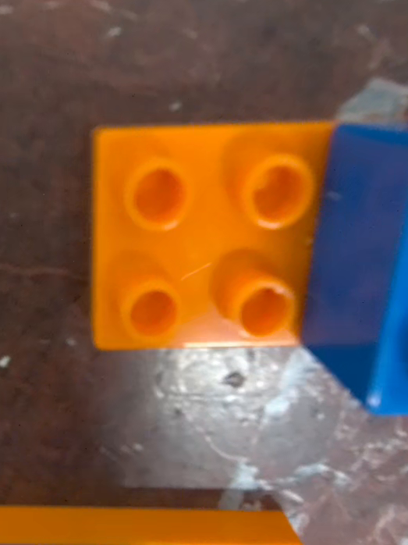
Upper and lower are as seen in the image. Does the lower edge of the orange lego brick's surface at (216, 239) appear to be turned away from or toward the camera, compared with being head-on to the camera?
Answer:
away from the camera
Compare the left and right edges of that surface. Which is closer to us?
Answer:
the left edge
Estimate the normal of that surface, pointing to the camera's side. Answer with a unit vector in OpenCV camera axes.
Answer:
(0.24, 0.29, -0.93)
